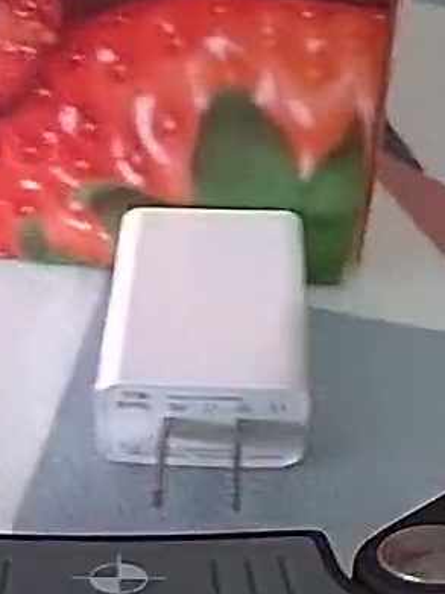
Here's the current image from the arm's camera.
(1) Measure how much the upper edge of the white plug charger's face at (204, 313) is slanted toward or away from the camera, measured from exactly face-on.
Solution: 42 degrees away
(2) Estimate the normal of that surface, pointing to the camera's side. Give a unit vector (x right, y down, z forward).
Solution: x=0.03, y=-0.68, z=-0.73
